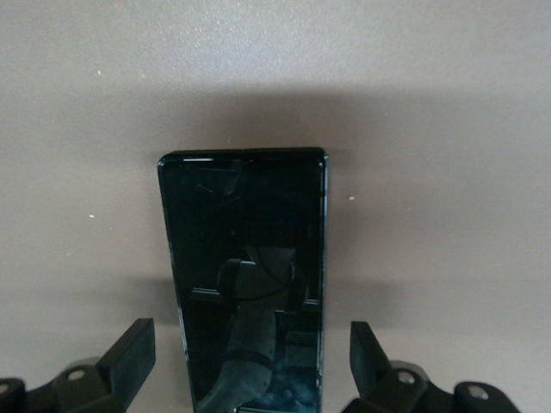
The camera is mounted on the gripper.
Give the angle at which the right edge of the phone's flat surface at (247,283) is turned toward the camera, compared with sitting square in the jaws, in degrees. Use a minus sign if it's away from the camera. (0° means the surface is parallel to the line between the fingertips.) 4
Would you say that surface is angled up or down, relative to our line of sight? down
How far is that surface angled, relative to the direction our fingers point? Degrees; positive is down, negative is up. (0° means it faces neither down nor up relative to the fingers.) 12
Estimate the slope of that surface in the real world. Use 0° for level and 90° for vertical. 3 degrees
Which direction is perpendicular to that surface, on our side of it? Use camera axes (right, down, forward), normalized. (-0.06, 0.32, -0.95)
